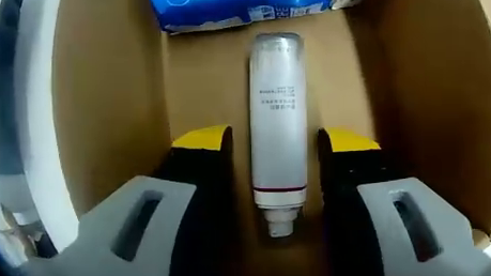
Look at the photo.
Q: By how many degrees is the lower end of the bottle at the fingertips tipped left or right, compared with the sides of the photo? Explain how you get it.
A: Ends: lower (x=278, y=238); upper (x=276, y=33)
Result: 0°
